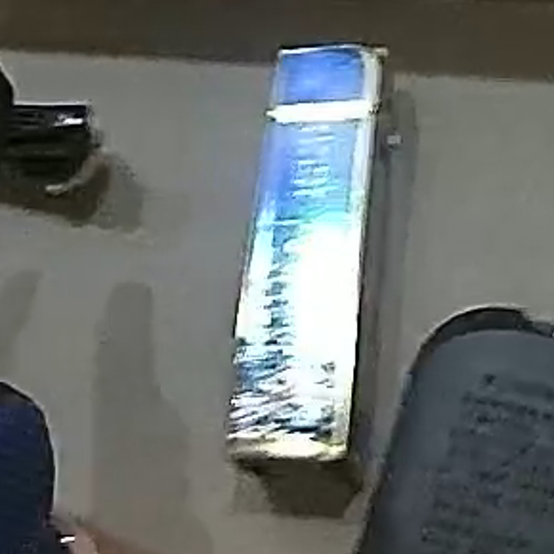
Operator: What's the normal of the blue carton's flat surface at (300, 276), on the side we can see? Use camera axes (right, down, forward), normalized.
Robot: x=-0.28, y=-0.38, z=-0.88
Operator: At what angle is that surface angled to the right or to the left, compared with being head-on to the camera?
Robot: 17° left.
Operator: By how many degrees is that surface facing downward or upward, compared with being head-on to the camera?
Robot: 24° up.
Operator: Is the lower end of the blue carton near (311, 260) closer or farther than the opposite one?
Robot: Closer.
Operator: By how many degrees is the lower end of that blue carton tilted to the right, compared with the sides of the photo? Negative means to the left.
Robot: -7
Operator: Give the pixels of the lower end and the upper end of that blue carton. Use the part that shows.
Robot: (286, 477) and (341, 42)
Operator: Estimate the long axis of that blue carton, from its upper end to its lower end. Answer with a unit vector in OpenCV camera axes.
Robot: x=-0.13, y=0.92, z=-0.36
